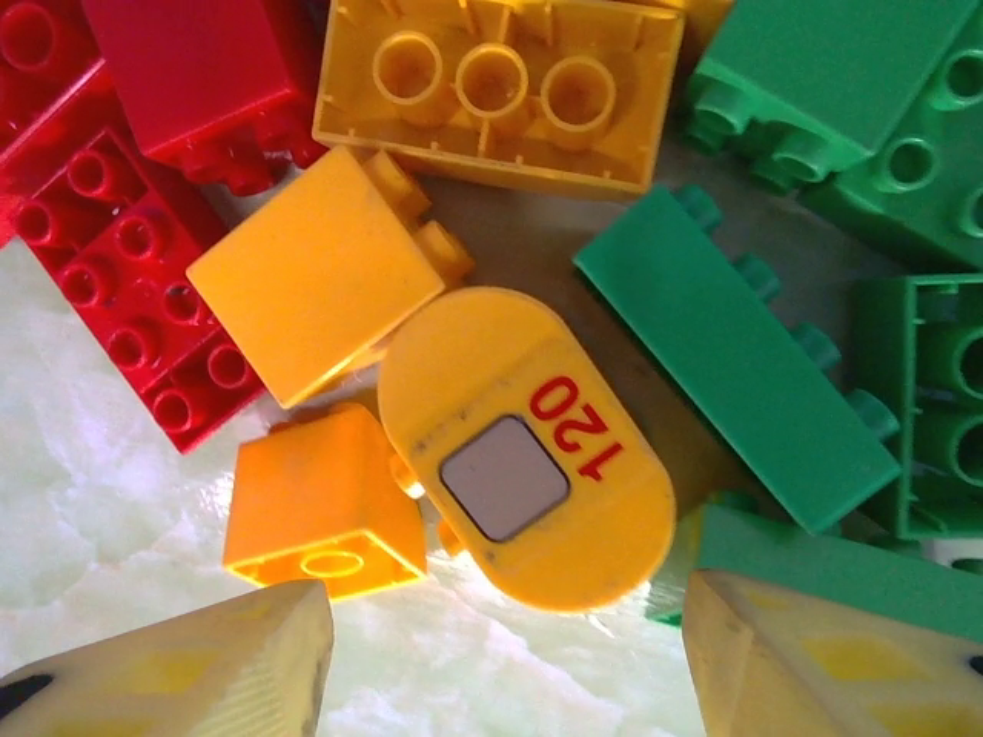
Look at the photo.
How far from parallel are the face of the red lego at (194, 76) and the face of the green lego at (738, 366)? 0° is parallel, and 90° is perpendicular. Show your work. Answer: Normal (right, down, forward): (-0.13, 0.11, -0.99)
Other normal: (-0.11, 0.10, -0.99)
Result: 1 degree
